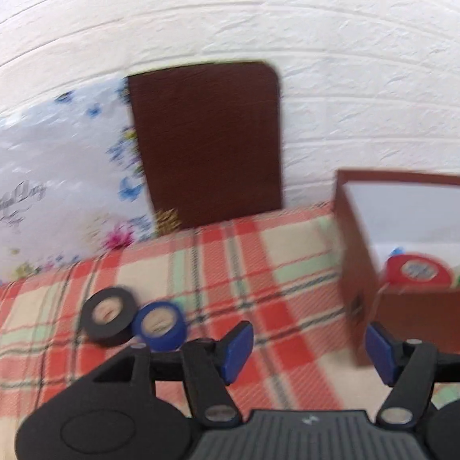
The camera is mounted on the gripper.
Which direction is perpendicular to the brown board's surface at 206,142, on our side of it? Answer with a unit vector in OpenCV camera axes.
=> [0.18, 0.44, -0.88]
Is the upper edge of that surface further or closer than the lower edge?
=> Closer.
